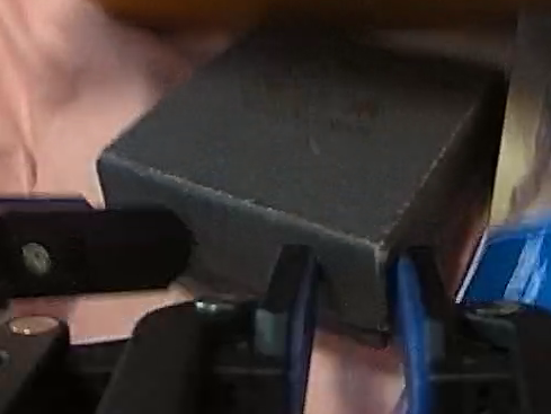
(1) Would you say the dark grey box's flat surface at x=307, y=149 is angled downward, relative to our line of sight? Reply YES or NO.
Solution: NO
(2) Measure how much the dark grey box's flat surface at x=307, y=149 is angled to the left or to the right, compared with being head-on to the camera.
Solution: 10° left
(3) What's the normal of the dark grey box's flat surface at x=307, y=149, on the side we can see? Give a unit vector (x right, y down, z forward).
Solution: [-0.14, -0.71, -0.69]
